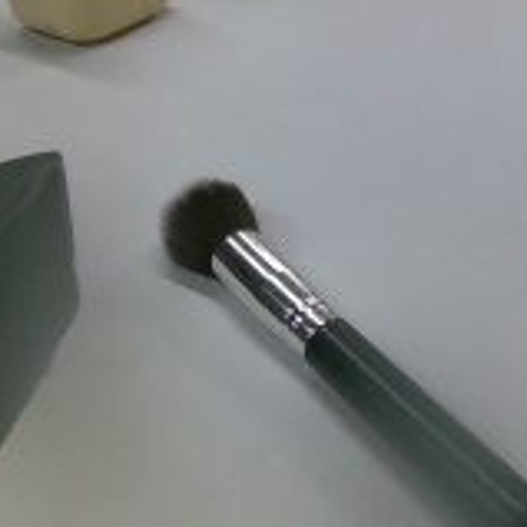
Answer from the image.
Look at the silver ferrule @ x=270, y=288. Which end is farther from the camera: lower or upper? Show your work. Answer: Ends: upper x=225, y=241; lower x=316, y=335
Axis, lower to upper (right, down, forward): (-0.55, -0.55, 0.62)
Result: the upper end
